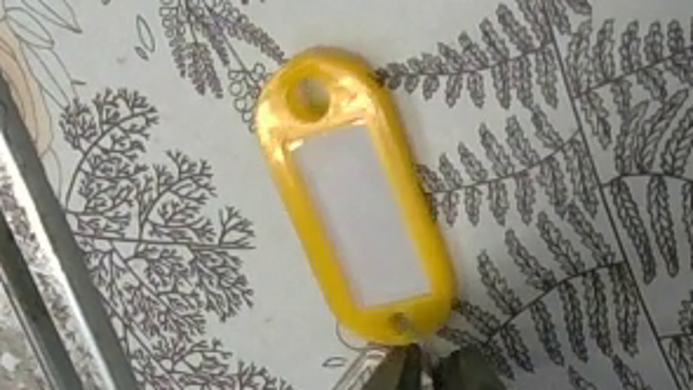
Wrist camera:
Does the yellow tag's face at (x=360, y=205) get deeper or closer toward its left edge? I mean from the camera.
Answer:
Deeper.
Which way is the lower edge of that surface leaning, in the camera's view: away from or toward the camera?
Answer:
Away from the camera.
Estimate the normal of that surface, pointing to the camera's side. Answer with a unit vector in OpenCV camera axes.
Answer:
(-0.48, 0.35, -0.80)
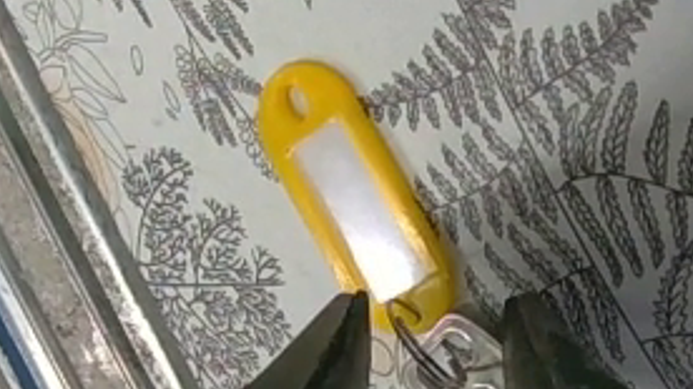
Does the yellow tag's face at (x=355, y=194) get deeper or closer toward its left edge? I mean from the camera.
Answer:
Deeper.
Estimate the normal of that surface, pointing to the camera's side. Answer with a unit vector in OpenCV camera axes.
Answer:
(-0.62, 0.31, -0.72)
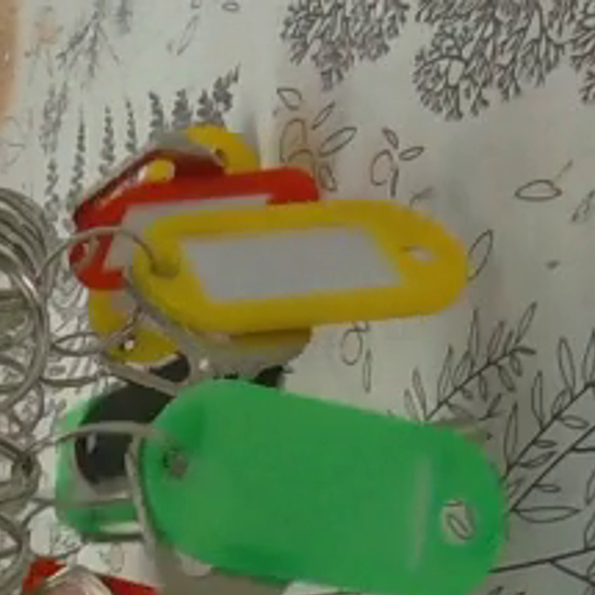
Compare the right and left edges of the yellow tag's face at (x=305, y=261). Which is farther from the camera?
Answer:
The right edge.
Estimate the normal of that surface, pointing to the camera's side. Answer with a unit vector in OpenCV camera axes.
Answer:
(0.25, -0.72, -0.65)
